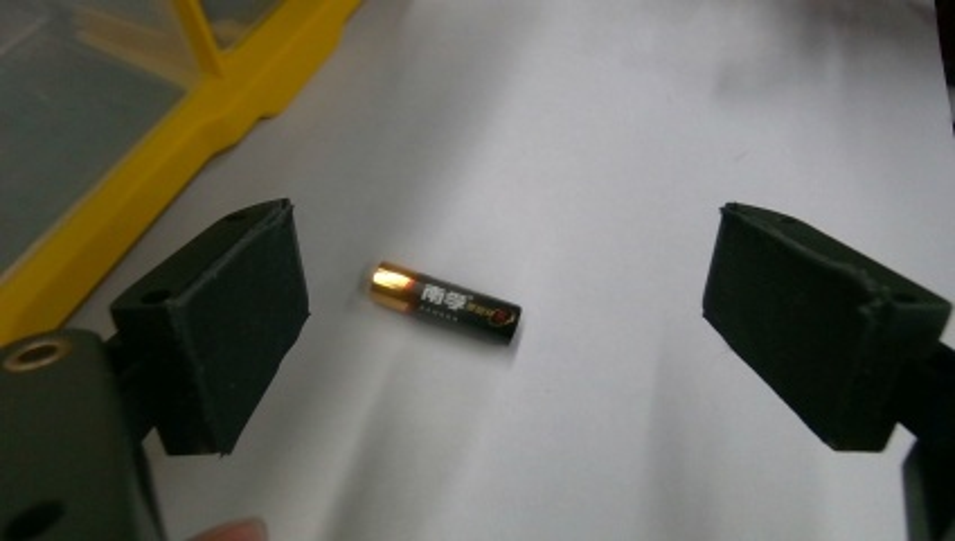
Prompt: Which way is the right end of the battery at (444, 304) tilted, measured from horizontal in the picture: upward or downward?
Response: Down

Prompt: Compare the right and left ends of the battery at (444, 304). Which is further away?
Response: Left

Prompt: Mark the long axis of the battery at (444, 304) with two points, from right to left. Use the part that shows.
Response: (517, 326) and (370, 281)

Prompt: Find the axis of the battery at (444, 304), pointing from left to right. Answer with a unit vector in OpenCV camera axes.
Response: [0.95, 0.29, -0.10]

